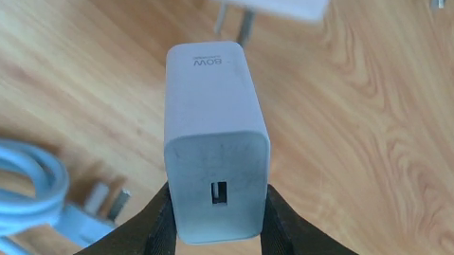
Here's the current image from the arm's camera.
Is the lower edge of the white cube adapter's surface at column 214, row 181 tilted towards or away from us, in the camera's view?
away

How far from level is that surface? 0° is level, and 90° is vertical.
16°

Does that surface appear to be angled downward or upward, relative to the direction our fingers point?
up

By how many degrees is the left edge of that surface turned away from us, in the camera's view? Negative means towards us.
-2

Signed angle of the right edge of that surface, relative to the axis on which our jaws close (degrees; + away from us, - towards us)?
4

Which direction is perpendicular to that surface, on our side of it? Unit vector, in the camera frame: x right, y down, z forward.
[0.07, 0.37, -0.93]

